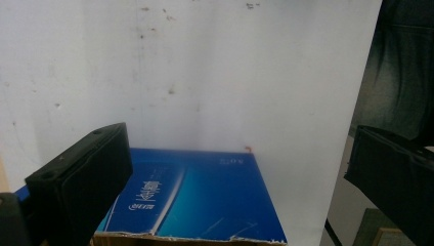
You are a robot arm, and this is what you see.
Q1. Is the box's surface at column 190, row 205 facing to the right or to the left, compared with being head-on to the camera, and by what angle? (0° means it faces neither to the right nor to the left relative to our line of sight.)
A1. 1 degree to the right

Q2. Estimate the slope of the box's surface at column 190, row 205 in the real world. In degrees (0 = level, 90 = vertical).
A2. 89 degrees

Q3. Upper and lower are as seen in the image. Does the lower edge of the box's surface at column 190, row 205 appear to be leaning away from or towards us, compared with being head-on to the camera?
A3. Towards us

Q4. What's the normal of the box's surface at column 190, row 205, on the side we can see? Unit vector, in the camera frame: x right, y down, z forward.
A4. [0.06, -0.95, -0.30]

